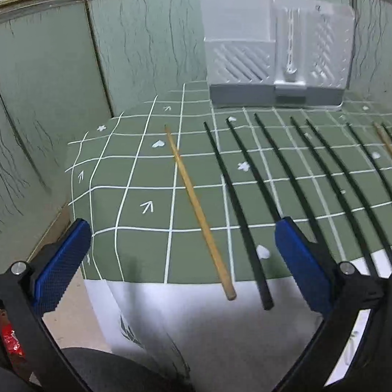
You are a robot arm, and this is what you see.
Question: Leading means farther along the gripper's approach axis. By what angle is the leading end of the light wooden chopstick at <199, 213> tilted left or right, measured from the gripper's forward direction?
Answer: Left by 15°

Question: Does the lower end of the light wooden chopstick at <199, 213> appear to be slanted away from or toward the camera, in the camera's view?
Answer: Toward

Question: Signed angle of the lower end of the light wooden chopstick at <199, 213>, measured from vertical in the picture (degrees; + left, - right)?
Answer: -21

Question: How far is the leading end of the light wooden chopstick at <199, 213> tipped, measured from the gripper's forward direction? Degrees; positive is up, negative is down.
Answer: 23

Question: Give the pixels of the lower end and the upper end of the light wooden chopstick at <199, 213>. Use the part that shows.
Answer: <233, 300> and <165, 126>

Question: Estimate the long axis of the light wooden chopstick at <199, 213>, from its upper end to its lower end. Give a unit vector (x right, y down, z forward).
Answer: x=0.29, y=0.71, z=-0.64

